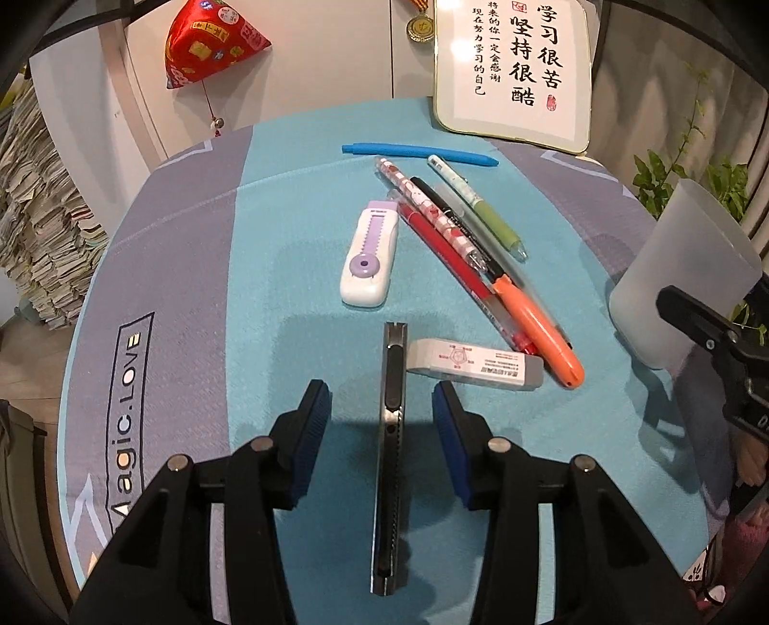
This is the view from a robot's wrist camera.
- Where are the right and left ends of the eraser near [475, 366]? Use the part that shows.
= [543, 378] and [406, 351]
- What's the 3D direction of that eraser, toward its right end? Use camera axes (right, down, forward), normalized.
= x=0.96, y=0.20, z=-0.18
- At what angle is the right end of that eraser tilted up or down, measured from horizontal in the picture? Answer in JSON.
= {"direction": "down", "degrees": 11}
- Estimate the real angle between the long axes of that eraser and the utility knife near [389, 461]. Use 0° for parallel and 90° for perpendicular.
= 78°
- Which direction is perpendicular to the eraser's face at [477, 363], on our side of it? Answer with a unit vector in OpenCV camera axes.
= x=-0.06, y=-0.50, z=-0.87
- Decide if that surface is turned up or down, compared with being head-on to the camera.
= up
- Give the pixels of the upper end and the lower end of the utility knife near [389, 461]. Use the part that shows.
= [395, 322] and [381, 596]
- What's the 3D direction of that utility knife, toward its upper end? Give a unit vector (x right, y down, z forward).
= x=0.05, y=-0.87, z=0.50
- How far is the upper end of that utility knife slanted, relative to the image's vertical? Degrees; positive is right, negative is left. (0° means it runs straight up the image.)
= 3
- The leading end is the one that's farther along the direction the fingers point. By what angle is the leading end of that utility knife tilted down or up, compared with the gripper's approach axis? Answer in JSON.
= {"direction": "up", "degrees": 45}
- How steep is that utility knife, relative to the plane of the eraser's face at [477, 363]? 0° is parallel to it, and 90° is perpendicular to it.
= 0°
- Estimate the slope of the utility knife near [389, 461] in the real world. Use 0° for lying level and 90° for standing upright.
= 2°
